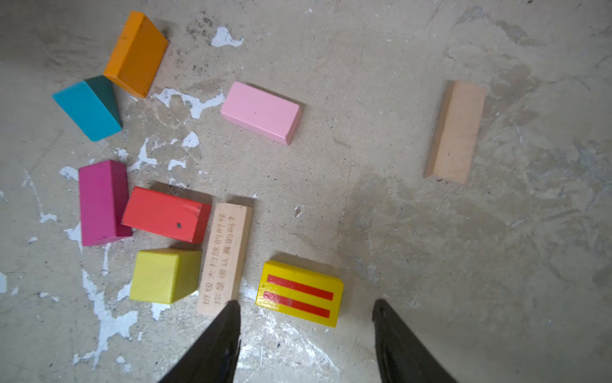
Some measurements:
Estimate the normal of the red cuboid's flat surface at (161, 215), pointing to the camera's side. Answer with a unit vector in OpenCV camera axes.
[-0.05, -0.16, -0.98]
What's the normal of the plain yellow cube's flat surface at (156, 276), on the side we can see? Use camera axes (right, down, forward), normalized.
[-0.05, -0.14, -0.99]
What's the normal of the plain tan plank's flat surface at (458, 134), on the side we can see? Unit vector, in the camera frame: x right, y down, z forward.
[-0.06, -0.17, -0.98]
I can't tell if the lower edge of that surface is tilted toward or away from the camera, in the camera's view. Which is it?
toward
